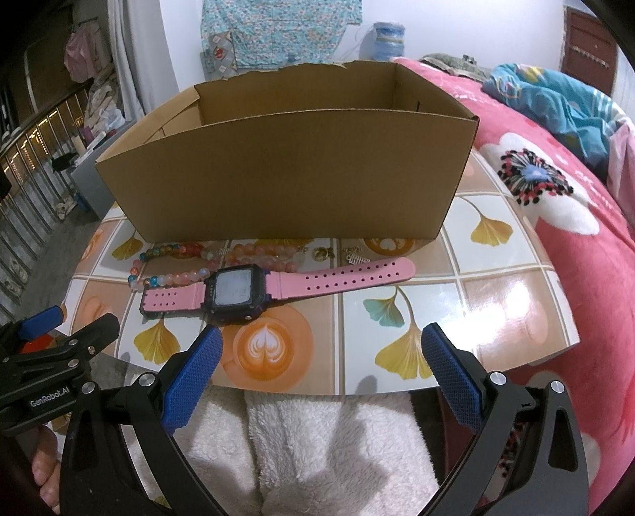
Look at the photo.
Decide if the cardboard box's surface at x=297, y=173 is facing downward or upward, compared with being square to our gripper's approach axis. Down.
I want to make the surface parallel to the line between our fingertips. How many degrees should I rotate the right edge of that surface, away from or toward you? Turn it away from me by 2°.
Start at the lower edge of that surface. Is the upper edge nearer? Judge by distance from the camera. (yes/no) Yes.
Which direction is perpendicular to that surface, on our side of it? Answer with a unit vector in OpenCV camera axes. x=-0.05, y=0.84, z=-0.54
